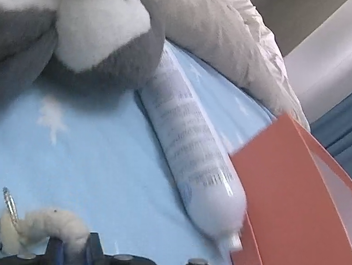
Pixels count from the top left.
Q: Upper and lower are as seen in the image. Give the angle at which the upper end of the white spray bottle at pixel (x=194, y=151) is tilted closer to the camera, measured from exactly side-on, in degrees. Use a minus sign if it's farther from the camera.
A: -22
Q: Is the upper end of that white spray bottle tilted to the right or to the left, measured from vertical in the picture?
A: left
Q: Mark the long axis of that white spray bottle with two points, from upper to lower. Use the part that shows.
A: (x=147, y=53) and (x=234, y=252)
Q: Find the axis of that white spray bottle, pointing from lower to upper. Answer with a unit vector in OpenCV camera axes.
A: (-0.37, -0.84, 0.40)
